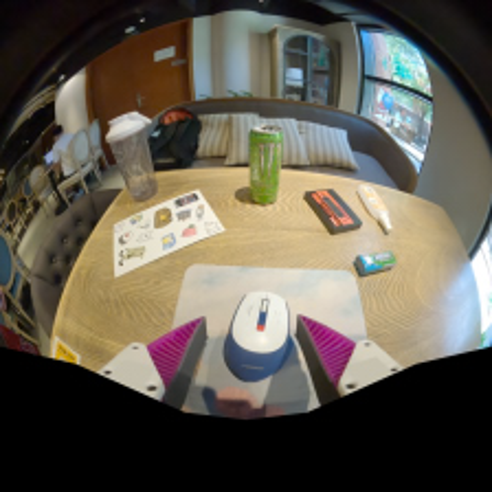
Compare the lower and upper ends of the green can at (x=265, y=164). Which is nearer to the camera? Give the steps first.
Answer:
Ends: upper (x=266, y=125); lower (x=263, y=203)
Axis, lower to upper (right, down, forward): (-0.03, -0.64, -0.77)
Result: the upper end
